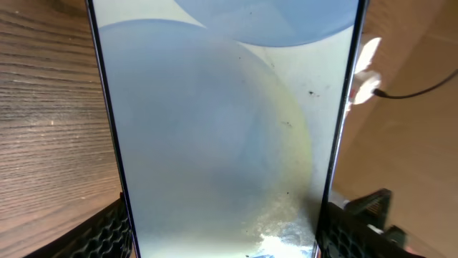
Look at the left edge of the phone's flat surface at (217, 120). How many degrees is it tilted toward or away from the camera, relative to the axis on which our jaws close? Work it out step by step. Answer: Normal (right, down, forward): [0.01, 0.35, -0.94]
Line between the fingertips: [1.00, 0.01, 0.00]
Result: Toward by 1 deg
